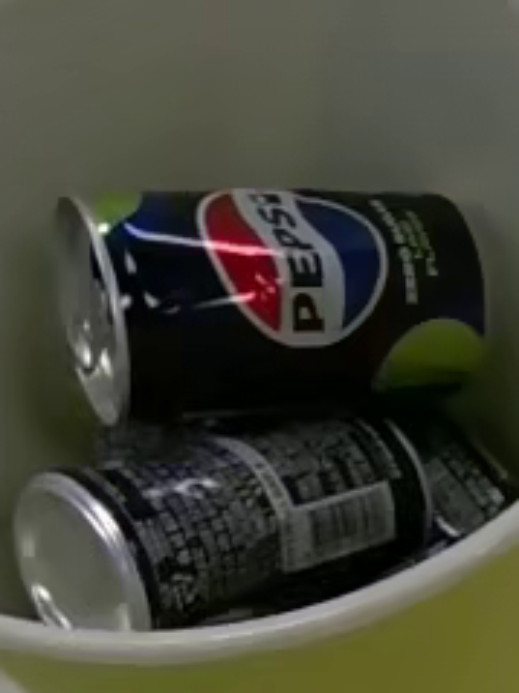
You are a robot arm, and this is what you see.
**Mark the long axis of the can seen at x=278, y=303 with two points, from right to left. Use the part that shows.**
x=484, y=298 and x=60, y=309

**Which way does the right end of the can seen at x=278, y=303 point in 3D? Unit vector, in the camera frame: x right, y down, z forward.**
(0.96, -0.08, 0.27)

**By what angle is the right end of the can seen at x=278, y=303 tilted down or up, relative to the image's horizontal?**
1 degree up.

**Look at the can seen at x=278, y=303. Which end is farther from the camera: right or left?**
The right end.

